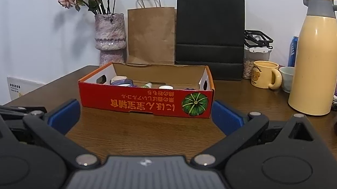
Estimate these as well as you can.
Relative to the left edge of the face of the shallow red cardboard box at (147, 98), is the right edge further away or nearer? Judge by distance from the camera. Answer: nearer
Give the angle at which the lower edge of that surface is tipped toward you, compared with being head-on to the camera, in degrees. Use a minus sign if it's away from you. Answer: -27
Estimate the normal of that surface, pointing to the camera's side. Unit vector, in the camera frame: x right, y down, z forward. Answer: x=-0.11, y=0.42, z=-0.90
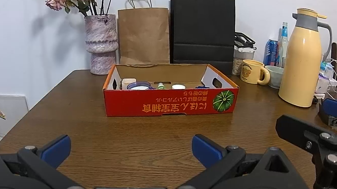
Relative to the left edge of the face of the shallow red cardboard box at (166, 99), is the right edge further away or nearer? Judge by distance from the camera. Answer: further away
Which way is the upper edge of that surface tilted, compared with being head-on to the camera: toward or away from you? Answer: toward
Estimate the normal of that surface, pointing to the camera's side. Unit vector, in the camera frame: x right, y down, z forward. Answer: x=0.16, y=0.45, z=-0.88
